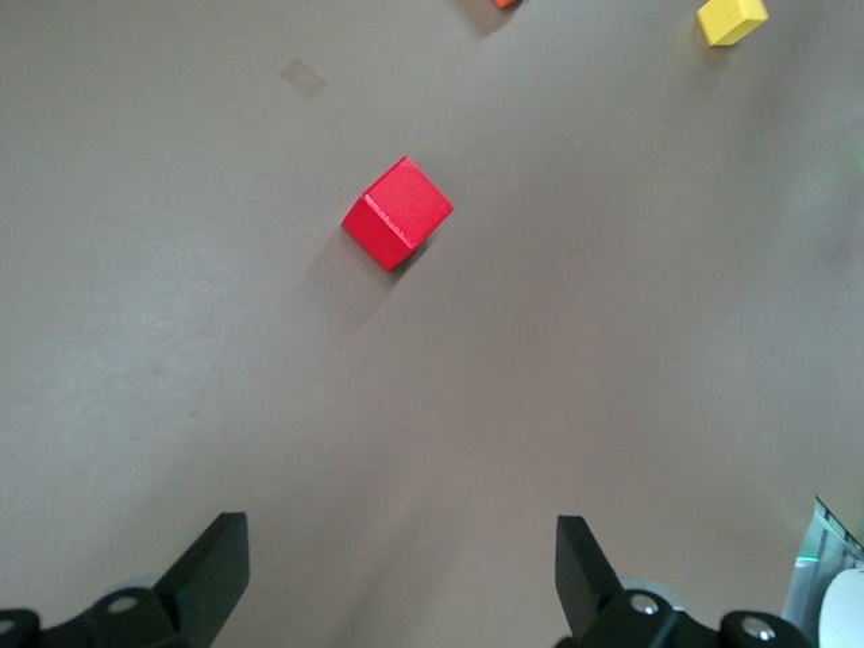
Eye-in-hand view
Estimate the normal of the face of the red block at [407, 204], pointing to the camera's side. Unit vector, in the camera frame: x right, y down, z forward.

x=0.42, y=-0.18, z=-0.89

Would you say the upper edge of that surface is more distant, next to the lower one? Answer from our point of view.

yes

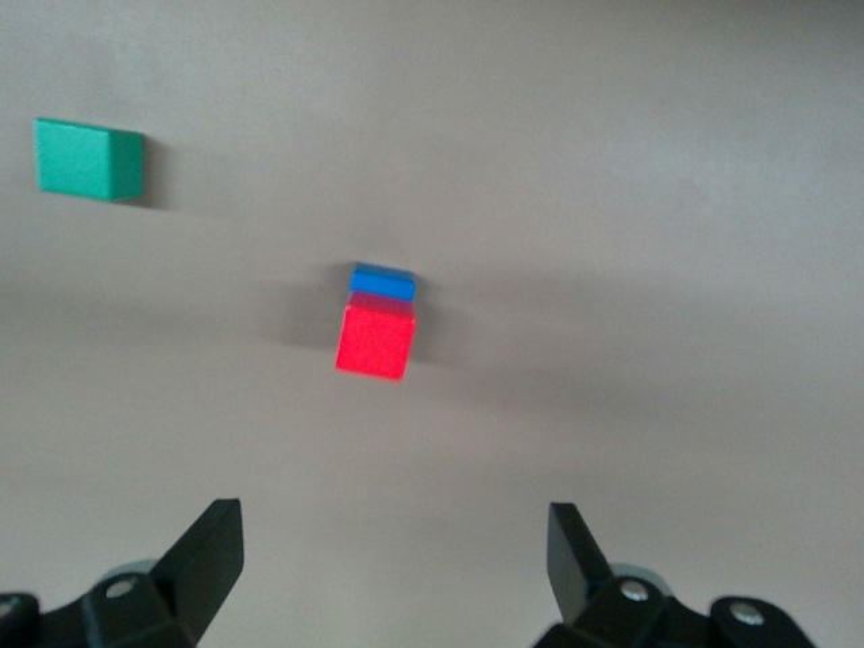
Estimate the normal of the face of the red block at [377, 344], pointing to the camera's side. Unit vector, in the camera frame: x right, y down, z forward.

x=0.02, y=0.28, z=-0.96

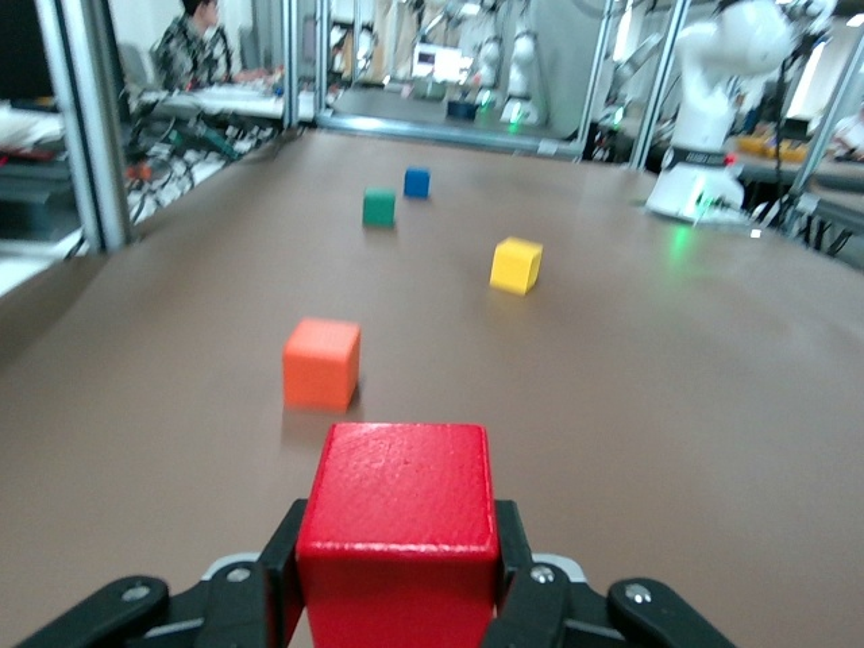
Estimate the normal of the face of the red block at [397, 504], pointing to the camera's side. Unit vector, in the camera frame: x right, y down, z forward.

x=0.02, y=-0.86, z=-0.51

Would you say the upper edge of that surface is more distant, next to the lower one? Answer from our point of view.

yes

